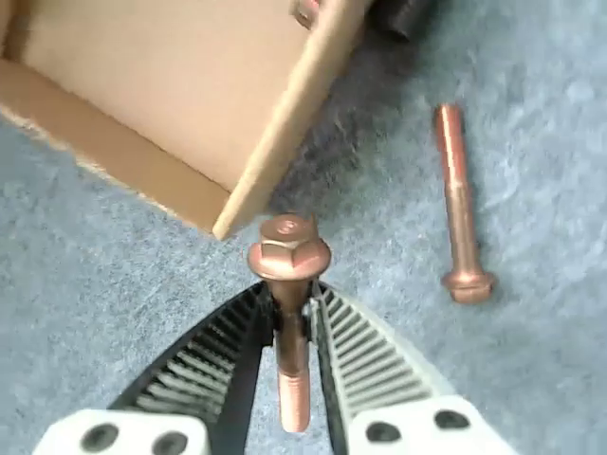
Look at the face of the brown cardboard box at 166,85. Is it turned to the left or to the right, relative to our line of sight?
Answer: Left
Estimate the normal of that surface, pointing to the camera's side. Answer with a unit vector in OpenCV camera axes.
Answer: (-0.19, 0.26, -0.95)
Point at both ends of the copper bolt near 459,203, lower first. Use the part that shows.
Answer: 471,303 and 446,103
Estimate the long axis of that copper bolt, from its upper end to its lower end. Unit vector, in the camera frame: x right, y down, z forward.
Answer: (0.17, 0.98, 0.12)
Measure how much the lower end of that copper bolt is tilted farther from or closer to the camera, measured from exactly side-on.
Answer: Farther by 7°
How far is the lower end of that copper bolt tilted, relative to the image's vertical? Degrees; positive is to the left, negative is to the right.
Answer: -7
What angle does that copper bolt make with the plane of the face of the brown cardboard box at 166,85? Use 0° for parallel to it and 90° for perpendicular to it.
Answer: 6°
